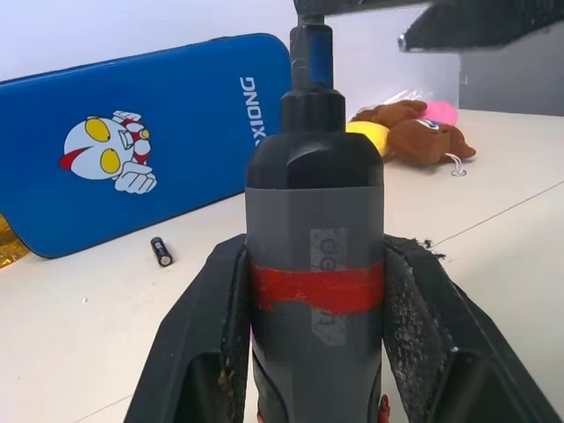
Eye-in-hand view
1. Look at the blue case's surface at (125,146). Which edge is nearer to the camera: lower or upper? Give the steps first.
Normal (right, down, forward): [0.46, 0.32, -0.83]
Result: The upper edge.
